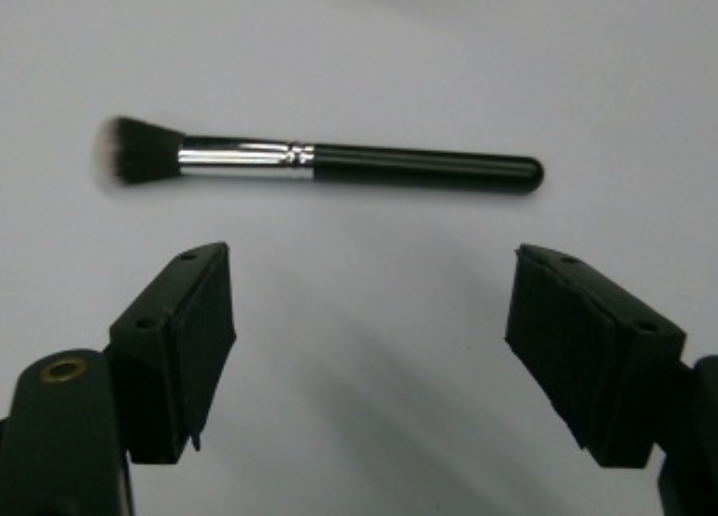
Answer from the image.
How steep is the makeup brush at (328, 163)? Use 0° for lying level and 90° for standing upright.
0 deg
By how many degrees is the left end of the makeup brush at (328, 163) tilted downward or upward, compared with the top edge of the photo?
Upward by 3 deg
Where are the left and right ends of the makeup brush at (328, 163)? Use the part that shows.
(110, 150) and (542, 176)
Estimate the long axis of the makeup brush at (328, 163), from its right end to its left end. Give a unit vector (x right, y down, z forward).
x=-1.00, y=-0.08, z=0.05
